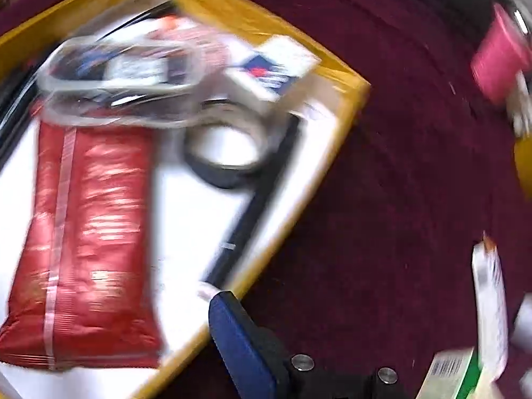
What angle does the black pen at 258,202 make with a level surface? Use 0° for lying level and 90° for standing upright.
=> 0 degrees
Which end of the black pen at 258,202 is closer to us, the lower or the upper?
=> Lower
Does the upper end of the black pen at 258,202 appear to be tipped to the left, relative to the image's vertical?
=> No
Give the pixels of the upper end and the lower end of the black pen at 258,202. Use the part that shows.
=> 299,116 and 209,285
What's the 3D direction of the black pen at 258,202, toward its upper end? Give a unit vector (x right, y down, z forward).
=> x=0.41, y=-0.75, z=0.52
